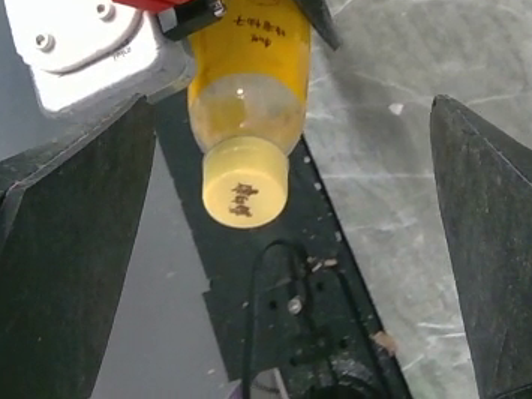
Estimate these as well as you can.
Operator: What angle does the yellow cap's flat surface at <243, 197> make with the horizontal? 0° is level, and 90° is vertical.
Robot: 39°.
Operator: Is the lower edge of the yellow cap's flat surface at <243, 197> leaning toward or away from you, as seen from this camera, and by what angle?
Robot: 38° away.
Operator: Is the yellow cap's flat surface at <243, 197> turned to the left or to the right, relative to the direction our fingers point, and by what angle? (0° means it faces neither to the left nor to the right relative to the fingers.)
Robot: 5° right.
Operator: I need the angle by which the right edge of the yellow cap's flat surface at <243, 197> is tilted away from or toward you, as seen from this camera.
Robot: 2° toward.
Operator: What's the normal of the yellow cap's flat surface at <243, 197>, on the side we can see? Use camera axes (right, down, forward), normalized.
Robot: [0.00, 0.62, -0.79]
